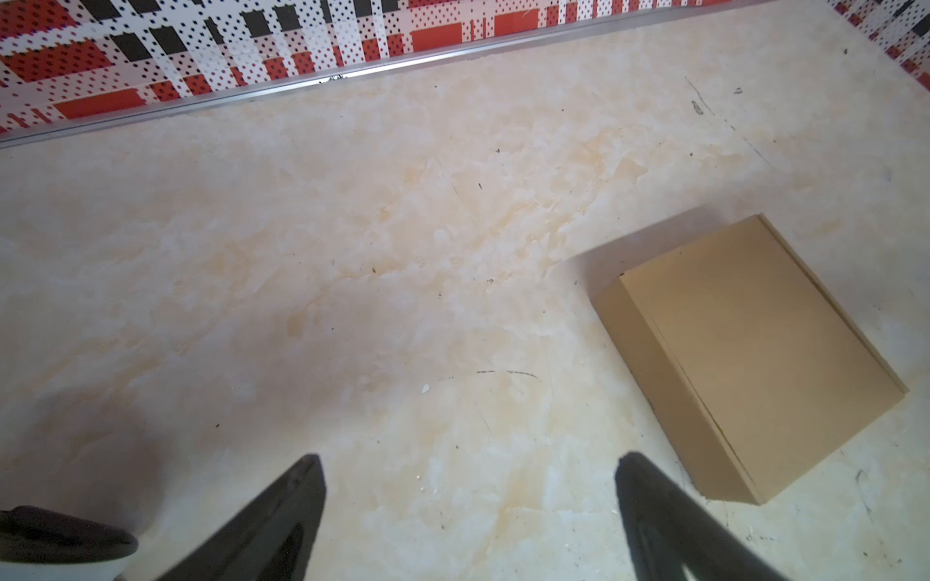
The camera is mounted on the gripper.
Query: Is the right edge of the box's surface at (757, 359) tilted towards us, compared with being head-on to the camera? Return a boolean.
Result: False
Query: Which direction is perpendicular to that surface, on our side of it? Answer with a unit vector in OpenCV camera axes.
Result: [0.08, -0.38, -0.92]
